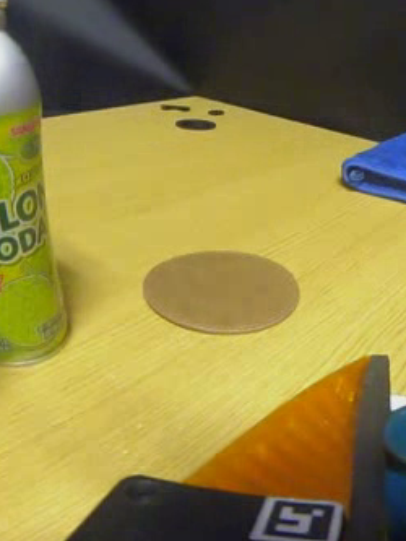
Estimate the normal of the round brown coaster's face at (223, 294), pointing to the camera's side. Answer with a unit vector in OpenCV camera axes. x=0.01, y=-0.86, z=-0.51
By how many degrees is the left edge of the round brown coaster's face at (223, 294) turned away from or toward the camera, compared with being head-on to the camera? 1° toward the camera
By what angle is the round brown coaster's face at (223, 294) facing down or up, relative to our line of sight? 57° up
